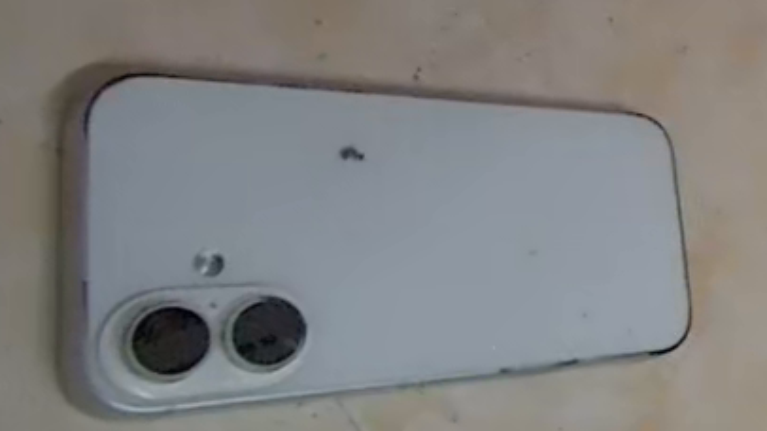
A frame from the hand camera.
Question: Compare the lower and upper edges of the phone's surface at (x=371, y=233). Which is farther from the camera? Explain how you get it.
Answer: Normal (right, down, forward): x=0.53, y=-0.26, z=-0.80
Result: upper

